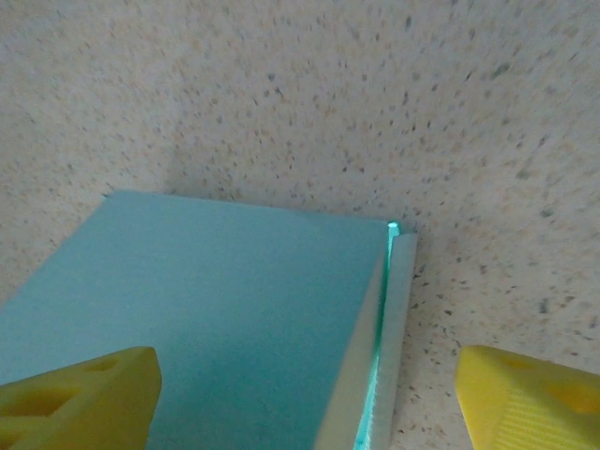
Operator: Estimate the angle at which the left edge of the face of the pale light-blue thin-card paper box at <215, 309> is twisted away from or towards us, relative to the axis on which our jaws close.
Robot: 8° away from us.
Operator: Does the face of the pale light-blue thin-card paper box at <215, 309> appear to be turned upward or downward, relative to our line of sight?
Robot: Upward.
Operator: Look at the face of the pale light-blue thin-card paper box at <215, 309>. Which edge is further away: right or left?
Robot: The left edge.
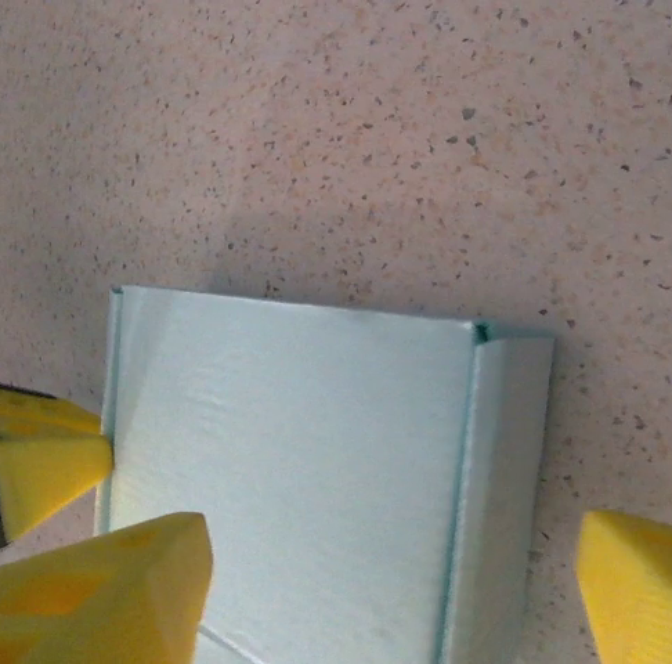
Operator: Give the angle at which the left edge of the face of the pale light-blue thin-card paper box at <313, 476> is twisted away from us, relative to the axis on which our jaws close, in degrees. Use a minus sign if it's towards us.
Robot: 31
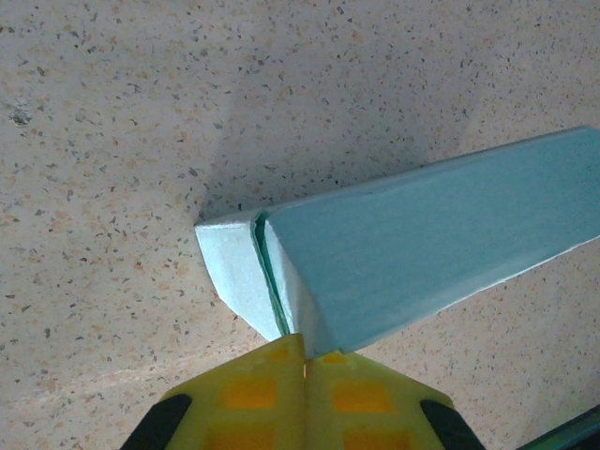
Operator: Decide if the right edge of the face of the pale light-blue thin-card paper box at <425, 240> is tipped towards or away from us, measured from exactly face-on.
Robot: Away from us.
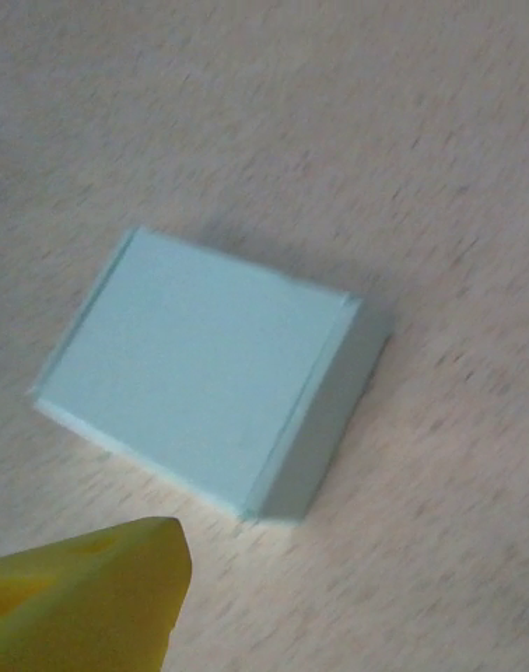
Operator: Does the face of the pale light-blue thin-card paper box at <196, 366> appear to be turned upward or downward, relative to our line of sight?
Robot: Upward.
